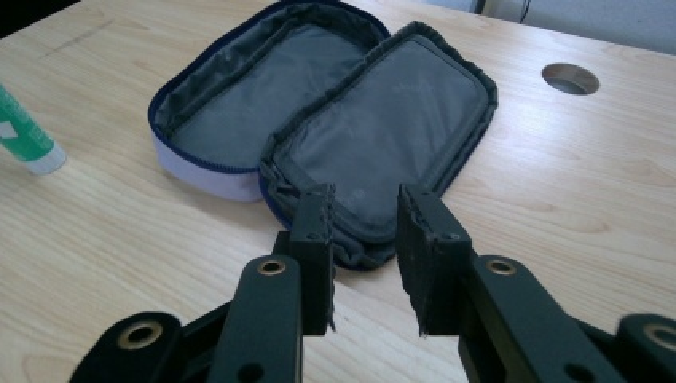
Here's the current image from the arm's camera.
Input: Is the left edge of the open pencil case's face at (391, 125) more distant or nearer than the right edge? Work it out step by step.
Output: Normal (right, down, forward): x=0.25, y=-0.42, z=-0.87
Result: Nearer
